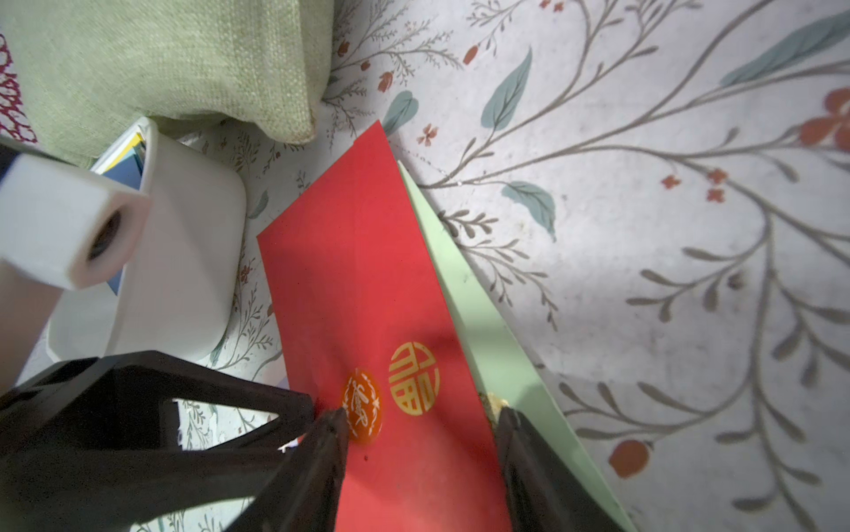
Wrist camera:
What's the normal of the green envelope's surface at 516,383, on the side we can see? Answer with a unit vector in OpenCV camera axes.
[-0.53, -0.14, -0.83]
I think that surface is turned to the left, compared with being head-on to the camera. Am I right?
yes
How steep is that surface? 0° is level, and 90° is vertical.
1°
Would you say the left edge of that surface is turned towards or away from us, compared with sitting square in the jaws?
away
